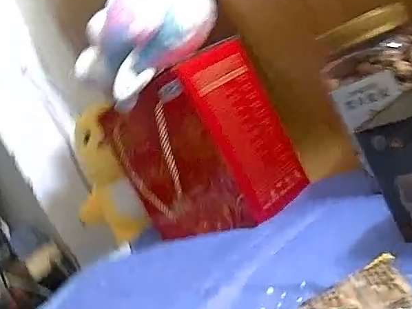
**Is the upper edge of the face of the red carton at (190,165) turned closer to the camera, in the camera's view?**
Yes

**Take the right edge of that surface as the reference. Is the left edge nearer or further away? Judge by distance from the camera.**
Further away

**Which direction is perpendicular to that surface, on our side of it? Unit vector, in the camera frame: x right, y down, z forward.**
[-0.64, 0.43, -0.63]

